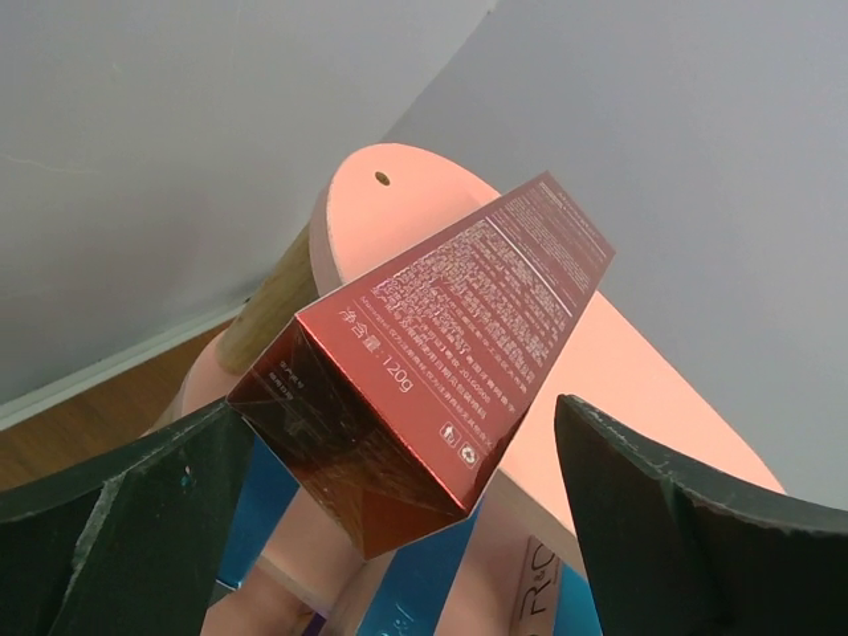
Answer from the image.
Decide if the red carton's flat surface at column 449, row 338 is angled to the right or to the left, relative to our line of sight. Right
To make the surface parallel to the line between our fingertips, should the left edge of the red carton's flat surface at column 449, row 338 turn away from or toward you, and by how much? Turn it away from me by 34°
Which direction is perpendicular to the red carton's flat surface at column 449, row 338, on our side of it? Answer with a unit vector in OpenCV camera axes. x=0.56, y=-0.57, z=-0.59
